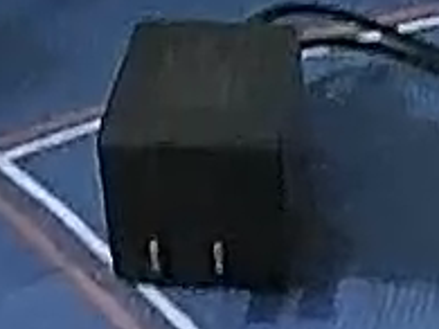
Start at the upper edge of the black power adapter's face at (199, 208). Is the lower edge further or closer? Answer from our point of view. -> Further.
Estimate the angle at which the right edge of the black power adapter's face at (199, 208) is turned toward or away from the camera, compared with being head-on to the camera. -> Toward by 4 degrees.
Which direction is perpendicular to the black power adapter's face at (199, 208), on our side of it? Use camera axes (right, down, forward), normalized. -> x=-0.05, y=0.49, z=-0.87
